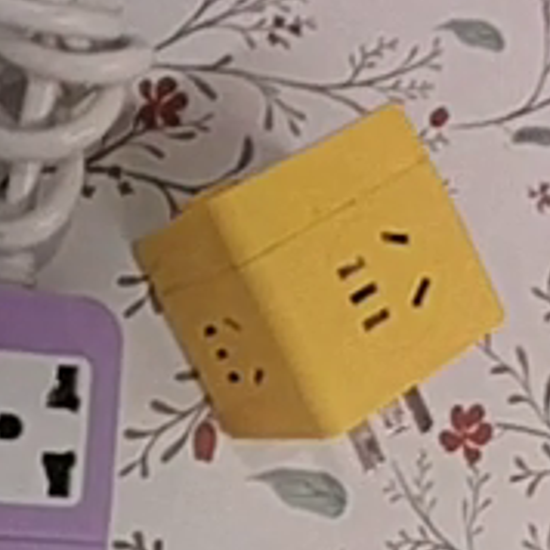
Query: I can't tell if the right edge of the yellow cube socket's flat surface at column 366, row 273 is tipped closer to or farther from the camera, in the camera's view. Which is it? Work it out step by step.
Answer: Normal (right, down, forward): x=0.43, y=-0.14, z=-0.89
Result: farther
